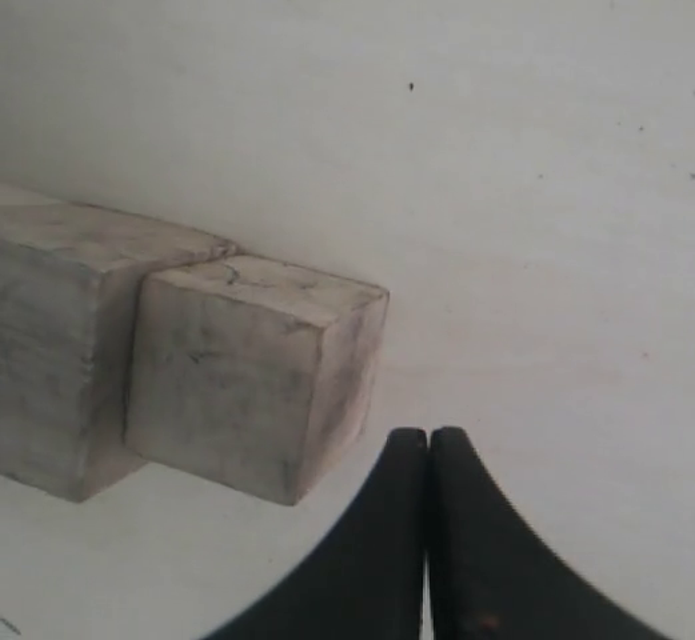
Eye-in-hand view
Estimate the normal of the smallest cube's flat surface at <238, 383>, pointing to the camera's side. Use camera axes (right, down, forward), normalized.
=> x=-0.39, y=0.17, z=-0.90
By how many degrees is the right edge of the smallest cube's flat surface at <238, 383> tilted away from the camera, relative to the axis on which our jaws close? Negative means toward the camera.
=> -18
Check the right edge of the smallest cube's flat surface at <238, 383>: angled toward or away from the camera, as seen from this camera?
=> toward
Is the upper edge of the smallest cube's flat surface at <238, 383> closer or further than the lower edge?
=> closer
